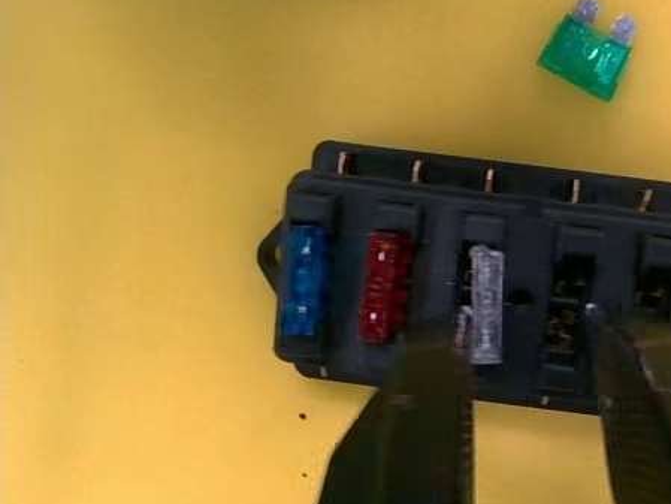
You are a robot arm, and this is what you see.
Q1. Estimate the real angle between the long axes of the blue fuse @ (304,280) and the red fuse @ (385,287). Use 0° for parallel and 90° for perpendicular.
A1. 12°

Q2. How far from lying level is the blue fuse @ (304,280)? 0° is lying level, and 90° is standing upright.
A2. 8°

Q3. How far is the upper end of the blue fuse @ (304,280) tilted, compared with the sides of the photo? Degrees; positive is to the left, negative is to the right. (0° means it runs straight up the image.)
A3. -4

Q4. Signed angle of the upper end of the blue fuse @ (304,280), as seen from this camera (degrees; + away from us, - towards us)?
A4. 2

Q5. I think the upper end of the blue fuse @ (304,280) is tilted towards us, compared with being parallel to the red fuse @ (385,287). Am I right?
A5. no

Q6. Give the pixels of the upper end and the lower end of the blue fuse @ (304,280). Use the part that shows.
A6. (308,224) and (300,336)

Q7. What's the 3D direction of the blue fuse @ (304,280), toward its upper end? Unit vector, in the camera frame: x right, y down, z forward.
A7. [0.07, -0.99, 0.08]

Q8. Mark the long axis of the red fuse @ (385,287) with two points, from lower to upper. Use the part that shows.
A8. (379,343) and (392,232)

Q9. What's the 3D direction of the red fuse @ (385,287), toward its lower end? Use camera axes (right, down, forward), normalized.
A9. [-0.11, 0.99, 0.13]

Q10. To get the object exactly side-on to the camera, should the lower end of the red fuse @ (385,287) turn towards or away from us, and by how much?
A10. turn it 10° towards us

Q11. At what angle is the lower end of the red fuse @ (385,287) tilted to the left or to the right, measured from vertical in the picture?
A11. 7° left

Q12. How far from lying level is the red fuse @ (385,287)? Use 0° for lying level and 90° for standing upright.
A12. 3°

